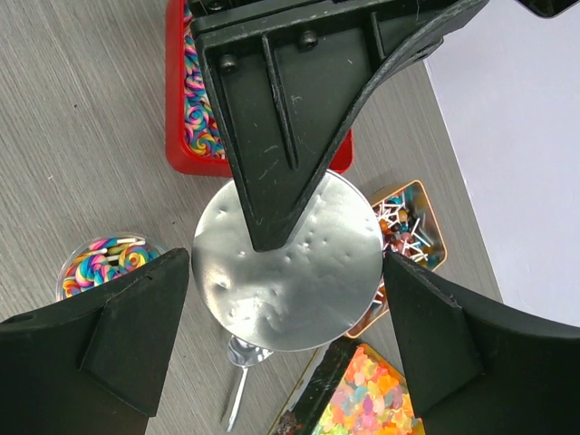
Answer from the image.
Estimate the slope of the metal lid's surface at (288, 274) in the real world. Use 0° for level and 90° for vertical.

32 degrees

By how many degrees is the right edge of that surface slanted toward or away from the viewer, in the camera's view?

0 degrees

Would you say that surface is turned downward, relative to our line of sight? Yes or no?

yes

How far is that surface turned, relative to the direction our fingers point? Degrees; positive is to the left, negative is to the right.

0

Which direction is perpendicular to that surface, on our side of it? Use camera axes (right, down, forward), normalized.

x=0.00, y=0.08, z=-1.00

